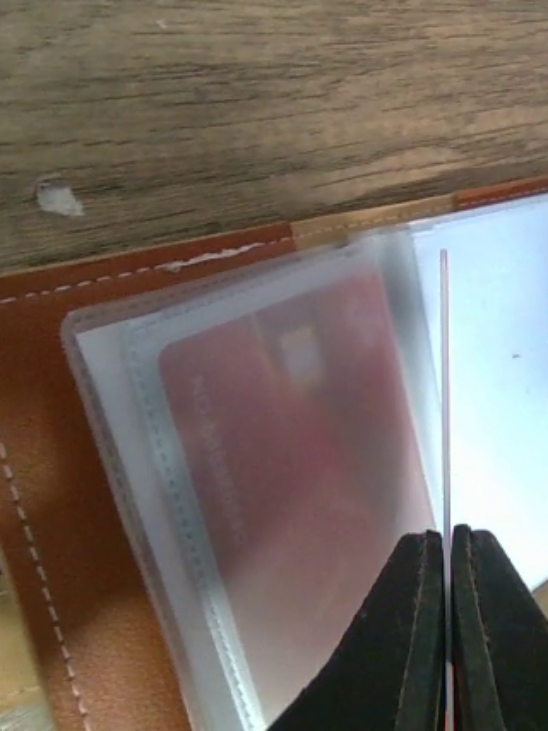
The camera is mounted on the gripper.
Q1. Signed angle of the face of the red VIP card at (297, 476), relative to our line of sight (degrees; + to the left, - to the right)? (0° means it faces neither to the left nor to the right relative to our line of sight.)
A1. -38

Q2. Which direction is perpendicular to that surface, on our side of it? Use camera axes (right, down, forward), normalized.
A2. x=0.58, y=0.00, z=-0.82

